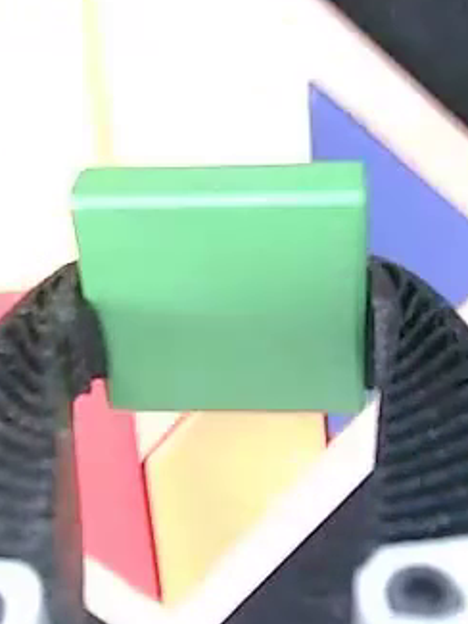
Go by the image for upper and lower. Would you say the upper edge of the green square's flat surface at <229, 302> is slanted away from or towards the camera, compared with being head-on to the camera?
Towards.
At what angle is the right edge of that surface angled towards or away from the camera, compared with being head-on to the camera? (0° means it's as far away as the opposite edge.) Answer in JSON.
{"direction": "towards", "degrees": 8}
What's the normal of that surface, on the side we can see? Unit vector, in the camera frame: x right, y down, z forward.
x=-0.11, y=0.56, z=-0.82
